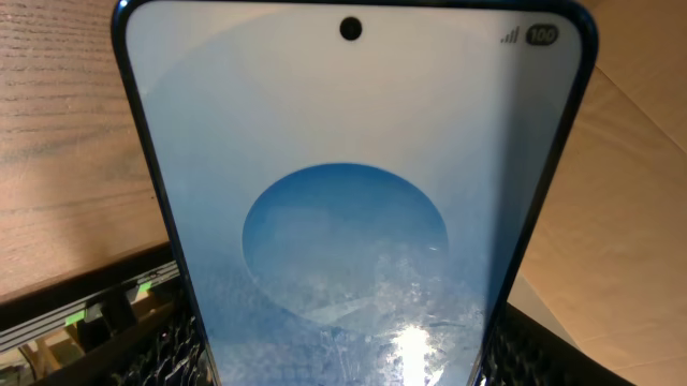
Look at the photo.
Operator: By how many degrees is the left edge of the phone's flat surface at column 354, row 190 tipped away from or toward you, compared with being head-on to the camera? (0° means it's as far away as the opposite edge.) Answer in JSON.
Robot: {"direction": "none", "degrees": 0}
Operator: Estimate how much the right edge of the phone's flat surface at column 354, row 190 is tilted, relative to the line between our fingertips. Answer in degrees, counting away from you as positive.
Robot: -1
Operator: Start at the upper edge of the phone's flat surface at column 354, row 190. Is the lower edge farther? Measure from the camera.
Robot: yes
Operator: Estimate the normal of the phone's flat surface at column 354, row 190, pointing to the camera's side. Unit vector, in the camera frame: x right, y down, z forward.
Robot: [-0.03, 0.42, -0.91]
